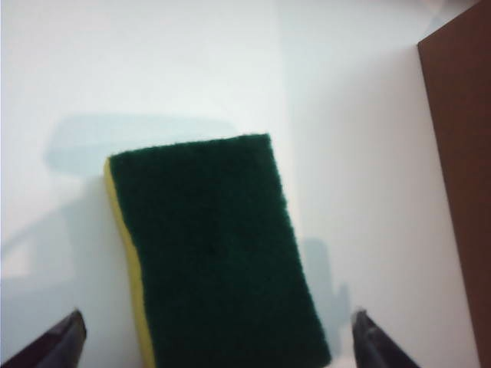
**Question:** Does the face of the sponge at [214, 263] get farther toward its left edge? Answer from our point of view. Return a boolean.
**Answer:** False

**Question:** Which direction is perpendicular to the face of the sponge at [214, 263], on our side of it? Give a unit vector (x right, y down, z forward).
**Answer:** [0.43, -0.19, -0.88]

